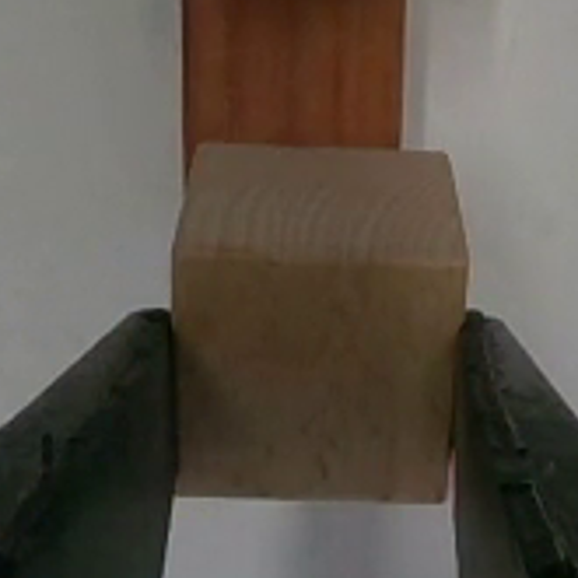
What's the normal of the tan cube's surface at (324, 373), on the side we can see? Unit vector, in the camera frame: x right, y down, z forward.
(-0.06, 0.42, -0.90)
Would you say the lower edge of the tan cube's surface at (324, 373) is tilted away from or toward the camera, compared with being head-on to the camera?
away from the camera
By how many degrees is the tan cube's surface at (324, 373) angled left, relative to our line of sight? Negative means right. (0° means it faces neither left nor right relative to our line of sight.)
3
